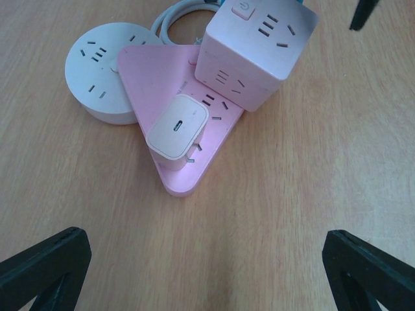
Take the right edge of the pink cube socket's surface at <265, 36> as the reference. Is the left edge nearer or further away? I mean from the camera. Nearer
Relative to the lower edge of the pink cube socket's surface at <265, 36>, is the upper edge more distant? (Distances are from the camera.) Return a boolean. True
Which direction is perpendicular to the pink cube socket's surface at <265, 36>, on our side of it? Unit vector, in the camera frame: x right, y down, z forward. x=0.16, y=-0.16, z=-0.97
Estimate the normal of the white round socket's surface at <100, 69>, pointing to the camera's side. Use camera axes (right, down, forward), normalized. x=0.02, y=-0.28, z=-0.96
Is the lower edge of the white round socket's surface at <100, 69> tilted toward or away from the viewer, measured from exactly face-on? Toward the viewer
